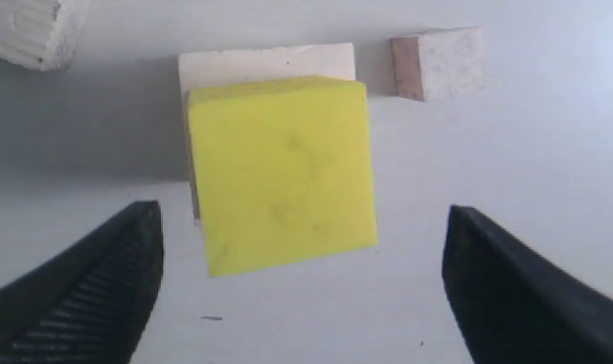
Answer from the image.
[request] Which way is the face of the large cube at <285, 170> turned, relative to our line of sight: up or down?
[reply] down
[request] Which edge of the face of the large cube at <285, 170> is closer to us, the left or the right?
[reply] left
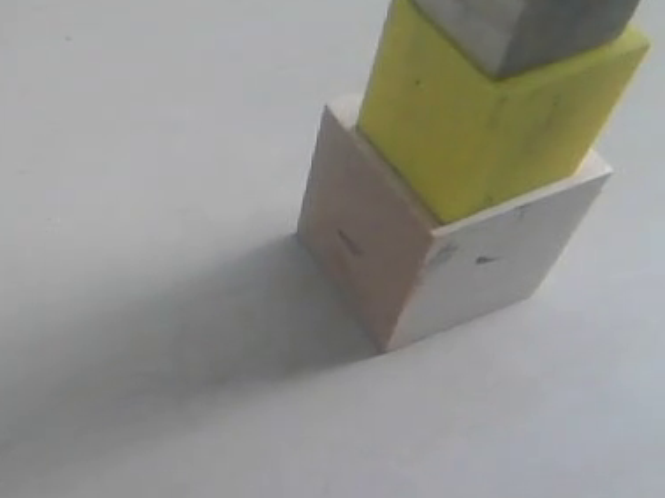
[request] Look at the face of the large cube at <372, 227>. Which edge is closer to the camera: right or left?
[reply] right
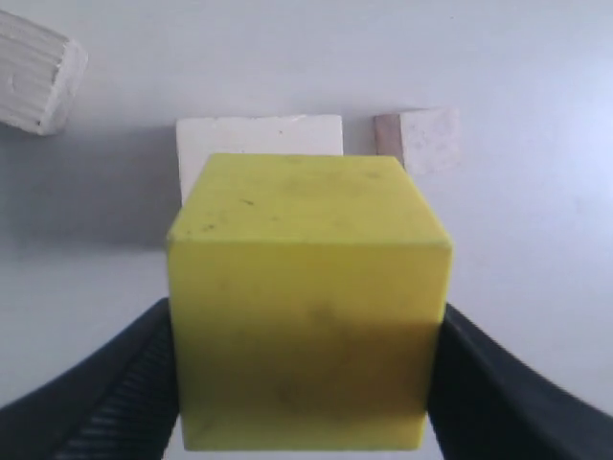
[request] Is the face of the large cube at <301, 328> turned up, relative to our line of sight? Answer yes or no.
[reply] no
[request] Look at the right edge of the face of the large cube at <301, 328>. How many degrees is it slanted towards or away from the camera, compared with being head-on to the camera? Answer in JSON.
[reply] {"direction": "away", "degrees": 2}
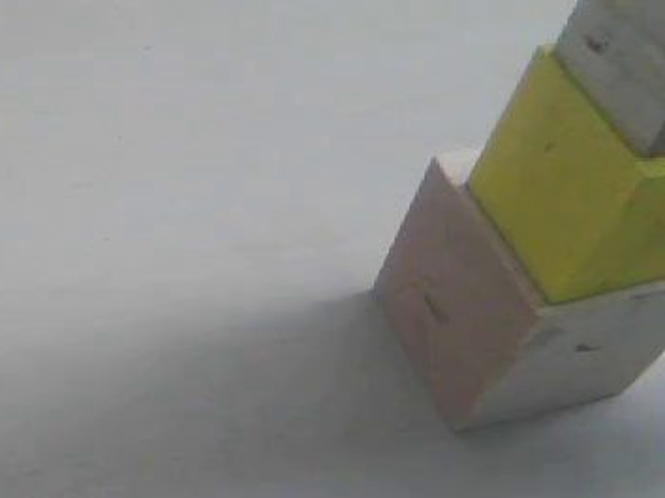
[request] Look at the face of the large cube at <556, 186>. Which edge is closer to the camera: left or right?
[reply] right
